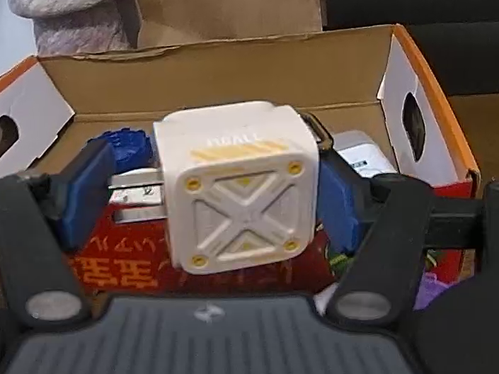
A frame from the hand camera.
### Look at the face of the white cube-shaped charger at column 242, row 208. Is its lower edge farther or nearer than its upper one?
Farther.

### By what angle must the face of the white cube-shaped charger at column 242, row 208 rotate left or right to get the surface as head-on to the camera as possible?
Turn it left by 11 deg.

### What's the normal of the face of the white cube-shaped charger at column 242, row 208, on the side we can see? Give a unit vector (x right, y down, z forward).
x=0.17, y=0.50, z=-0.85

